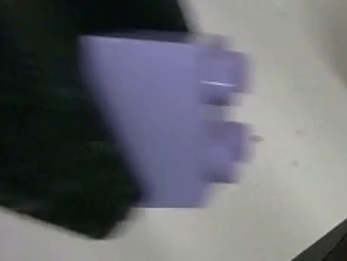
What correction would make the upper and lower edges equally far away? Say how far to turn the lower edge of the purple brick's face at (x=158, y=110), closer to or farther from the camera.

Turn it 6 degrees closer to the camera.

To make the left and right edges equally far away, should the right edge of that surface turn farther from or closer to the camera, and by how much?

Turn it 7 degrees farther from the camera.

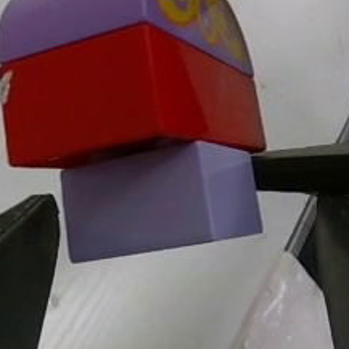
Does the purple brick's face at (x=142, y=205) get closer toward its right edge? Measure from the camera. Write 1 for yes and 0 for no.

1

